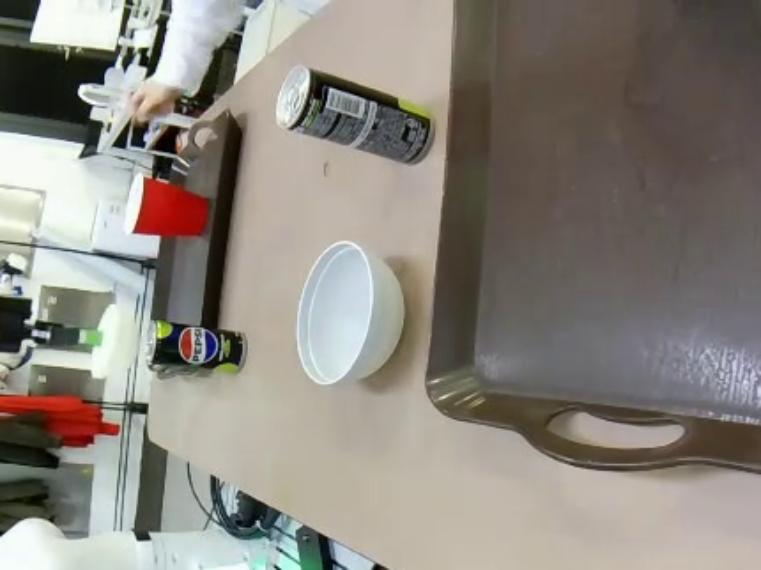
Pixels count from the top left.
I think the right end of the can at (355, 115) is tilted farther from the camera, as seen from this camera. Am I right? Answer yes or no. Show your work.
Ends: right (430, 141); left (279, 93)
Axis, left to right (right, down, forward): [0.83, 0.17, 0.53]
Result: Yes
